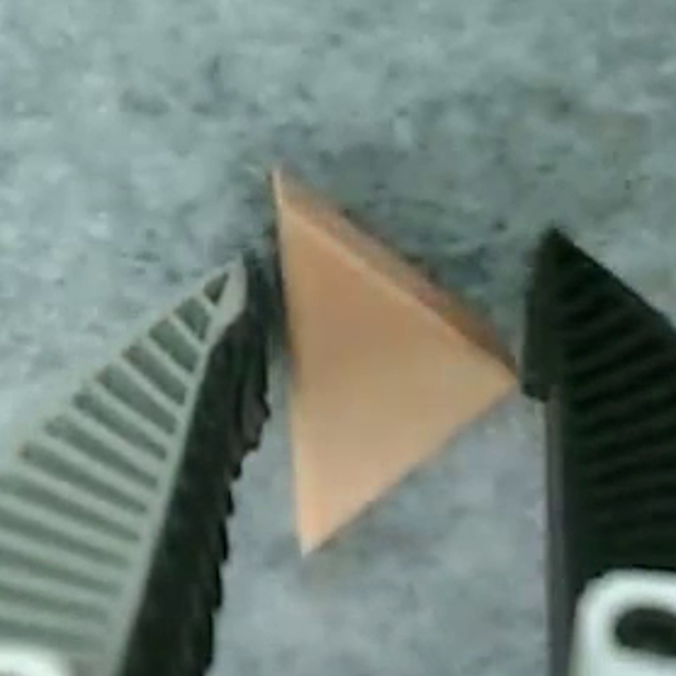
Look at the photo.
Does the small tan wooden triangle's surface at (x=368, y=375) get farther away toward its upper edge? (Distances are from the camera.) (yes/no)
no
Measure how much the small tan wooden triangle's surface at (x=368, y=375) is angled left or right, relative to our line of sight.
left by 3 degrees
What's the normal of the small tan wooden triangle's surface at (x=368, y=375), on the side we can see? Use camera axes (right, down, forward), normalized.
(-0.07, 0.53, -0.85)
